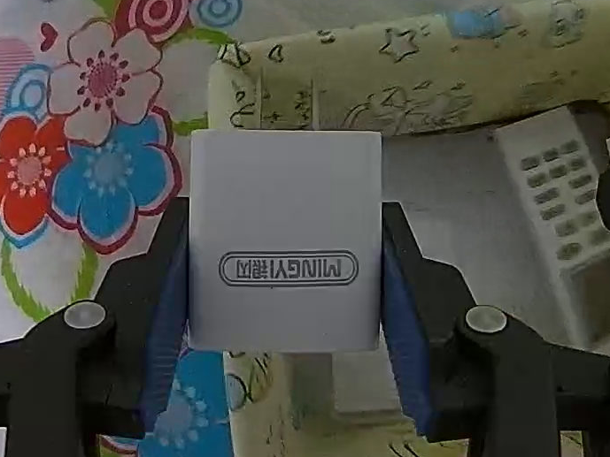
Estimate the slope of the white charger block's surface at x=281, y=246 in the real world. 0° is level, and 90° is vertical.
9°
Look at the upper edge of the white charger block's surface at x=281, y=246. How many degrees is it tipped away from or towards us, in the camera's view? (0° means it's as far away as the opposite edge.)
0°
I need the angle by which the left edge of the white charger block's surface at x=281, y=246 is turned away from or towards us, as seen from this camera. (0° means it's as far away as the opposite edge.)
0°
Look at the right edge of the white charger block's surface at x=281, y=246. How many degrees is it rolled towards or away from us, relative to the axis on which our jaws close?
1° towards us
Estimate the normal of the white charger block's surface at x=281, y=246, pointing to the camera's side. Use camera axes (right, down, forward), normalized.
x=0.04, y=-0.03, z=-1.00
